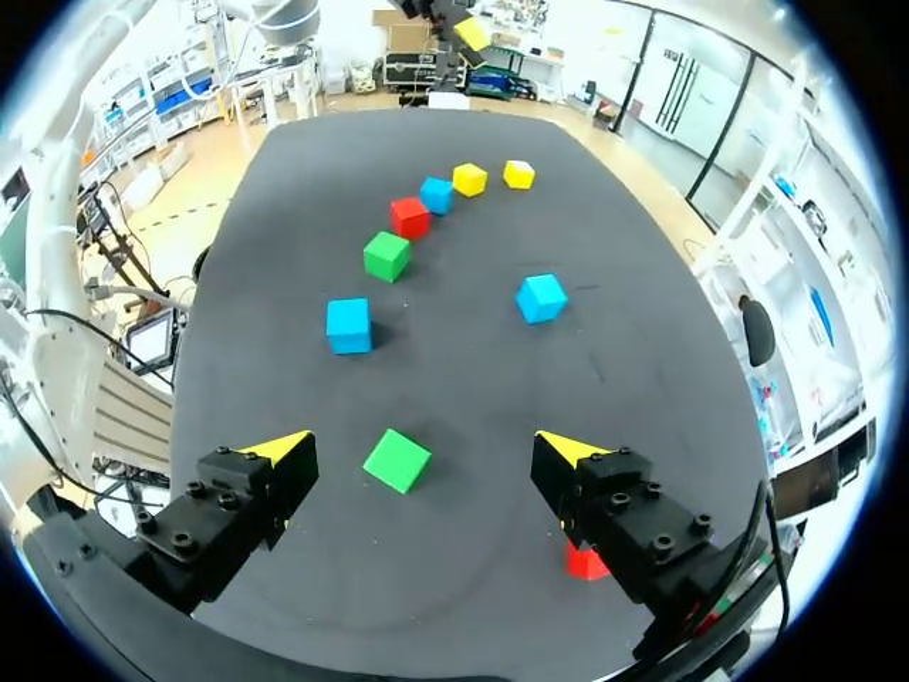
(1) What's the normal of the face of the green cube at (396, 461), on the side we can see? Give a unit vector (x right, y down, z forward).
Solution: x=0.13, y=-0.47, z=-0.87
